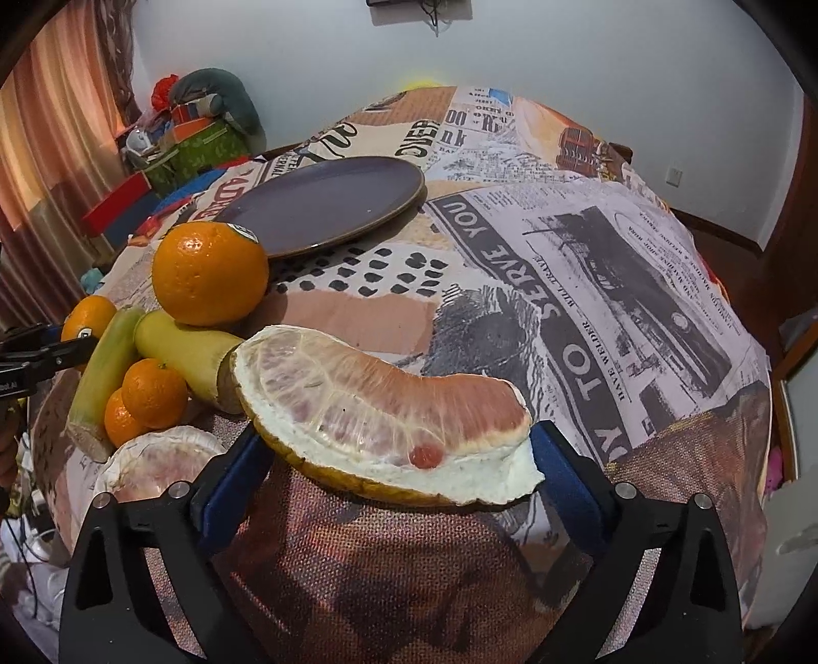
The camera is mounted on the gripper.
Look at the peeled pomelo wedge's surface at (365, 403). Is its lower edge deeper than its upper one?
no
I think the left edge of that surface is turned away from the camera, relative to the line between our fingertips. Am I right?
no
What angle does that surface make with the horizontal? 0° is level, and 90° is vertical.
17 degrees
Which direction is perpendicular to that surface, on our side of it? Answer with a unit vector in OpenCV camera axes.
[0.20, -0.70, -0.69]
